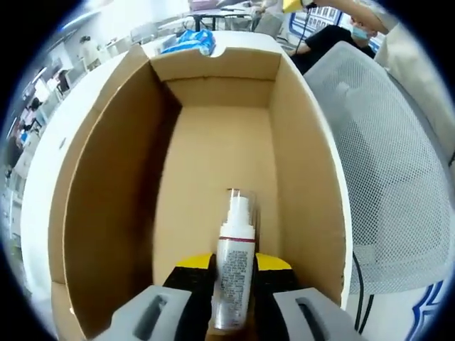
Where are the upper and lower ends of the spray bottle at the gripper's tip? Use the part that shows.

242,190 and 226,331

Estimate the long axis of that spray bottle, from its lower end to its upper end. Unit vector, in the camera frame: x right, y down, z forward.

x=0.13, y=-0.83, z=0.54

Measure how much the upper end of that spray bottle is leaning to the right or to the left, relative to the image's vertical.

7° to the right

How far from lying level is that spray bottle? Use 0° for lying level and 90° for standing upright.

7°

